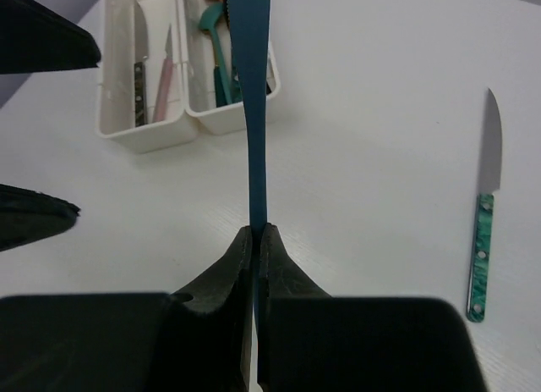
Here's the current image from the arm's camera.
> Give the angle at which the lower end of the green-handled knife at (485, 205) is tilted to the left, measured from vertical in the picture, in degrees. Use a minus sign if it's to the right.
5
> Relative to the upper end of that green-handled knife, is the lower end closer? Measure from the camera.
Yes.
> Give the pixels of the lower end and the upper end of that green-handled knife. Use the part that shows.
(475, 322) and (495, 88)
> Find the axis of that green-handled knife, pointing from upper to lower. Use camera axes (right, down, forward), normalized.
(-0.29, 0.91, -0.31)
